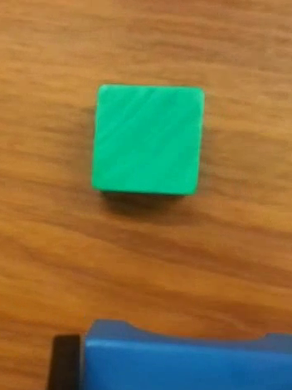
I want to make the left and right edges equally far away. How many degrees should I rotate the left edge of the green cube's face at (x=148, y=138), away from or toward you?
Turn it 6° toward me.
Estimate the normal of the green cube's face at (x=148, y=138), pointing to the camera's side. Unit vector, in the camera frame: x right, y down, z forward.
[-0.10, -0.03, -0.99]
